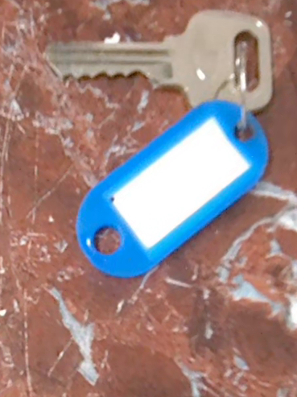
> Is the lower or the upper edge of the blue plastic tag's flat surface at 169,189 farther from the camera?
Upper
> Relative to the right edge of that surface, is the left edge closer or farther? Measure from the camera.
Closer
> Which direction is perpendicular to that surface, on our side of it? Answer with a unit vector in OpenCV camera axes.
x=0.13, y=-0.30, z=-0.95
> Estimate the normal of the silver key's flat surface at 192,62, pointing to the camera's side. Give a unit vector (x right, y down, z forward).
x=0.14, y=-0.36, z=-0.92
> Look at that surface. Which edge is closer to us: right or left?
Left
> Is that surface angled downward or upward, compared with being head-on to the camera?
Up
